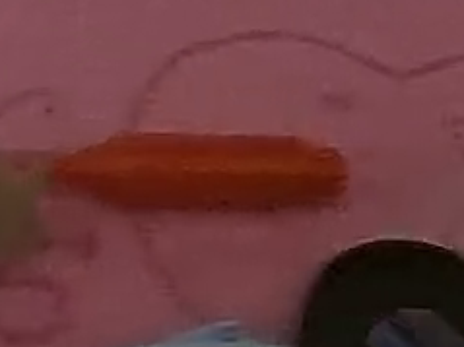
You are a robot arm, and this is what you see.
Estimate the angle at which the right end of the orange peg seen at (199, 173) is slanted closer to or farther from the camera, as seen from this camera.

13° farther

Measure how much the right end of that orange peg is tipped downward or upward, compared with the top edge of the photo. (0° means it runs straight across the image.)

1° down

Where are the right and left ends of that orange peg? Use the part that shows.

(346, 174) and (51, 171)

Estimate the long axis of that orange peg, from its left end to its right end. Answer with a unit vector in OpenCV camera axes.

x=0.97, y=0.01, z=0.24

